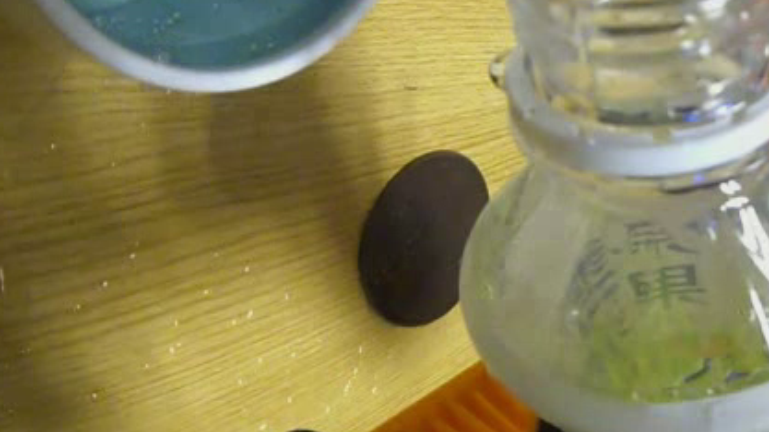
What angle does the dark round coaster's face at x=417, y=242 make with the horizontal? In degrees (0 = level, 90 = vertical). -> 3°
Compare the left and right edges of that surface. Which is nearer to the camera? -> left
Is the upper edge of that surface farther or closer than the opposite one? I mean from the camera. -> closer
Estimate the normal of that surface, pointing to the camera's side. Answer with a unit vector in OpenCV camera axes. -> x=0.69, y=0.25, z=-0.67
